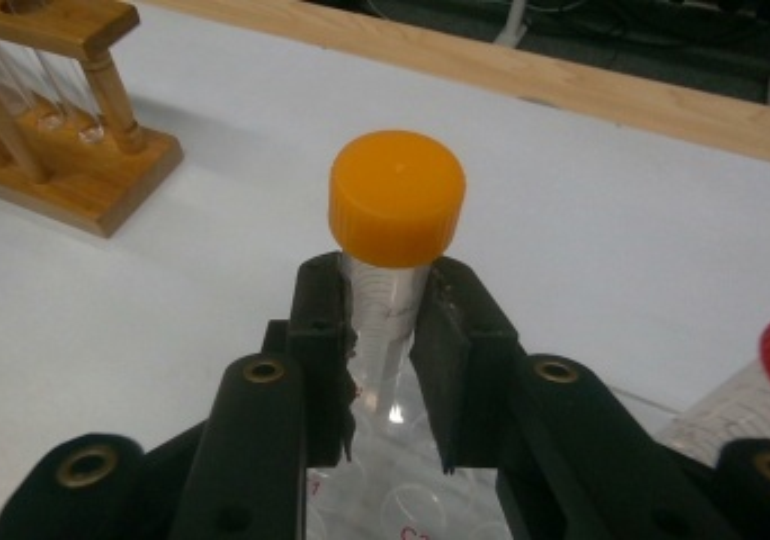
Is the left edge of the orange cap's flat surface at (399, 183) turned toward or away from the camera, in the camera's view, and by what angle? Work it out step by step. Normal (right, down, forward): (0.05, -0.56, -0.83)
Result: 5° toward
